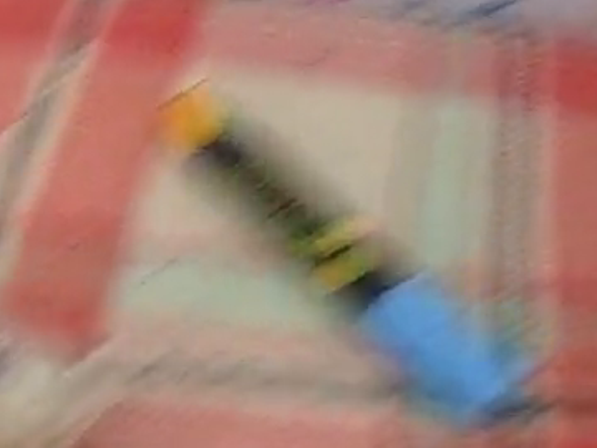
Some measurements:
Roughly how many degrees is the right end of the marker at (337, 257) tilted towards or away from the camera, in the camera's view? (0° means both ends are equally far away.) Towards by 32 degrees
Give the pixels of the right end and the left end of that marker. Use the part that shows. (516, 408) and (167, 100)
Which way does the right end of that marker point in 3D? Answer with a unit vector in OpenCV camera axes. (0.64, 0.54, -0.54)
